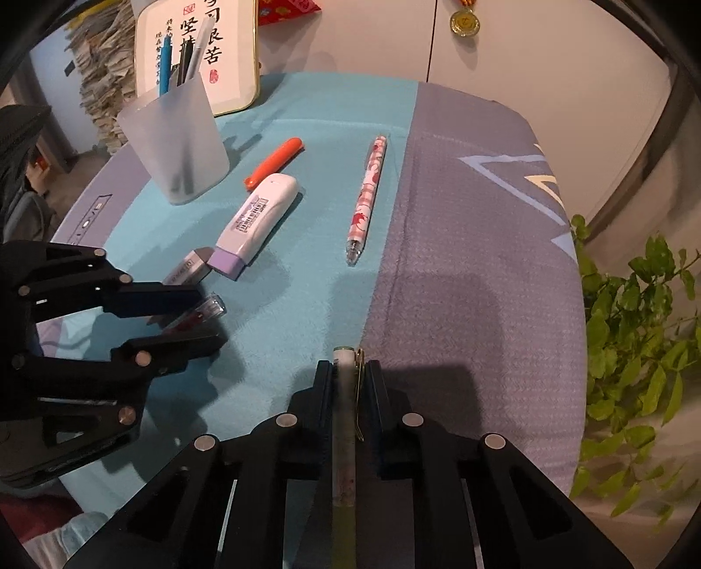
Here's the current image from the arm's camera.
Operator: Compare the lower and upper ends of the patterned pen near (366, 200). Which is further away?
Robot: The upper end
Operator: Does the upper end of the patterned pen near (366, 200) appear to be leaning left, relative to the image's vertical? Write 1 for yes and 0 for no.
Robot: 0
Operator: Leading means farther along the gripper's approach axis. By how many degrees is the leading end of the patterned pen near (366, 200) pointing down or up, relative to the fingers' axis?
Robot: Up by 51°
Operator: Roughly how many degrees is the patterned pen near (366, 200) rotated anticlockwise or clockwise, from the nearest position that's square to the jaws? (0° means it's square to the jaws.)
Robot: Clockwise by 15°
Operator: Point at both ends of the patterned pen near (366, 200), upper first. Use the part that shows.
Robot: (382, 135) and (349, 266)
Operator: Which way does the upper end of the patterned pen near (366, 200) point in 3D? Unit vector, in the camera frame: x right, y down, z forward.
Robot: x=0.21, y=-0.87, z=0.44
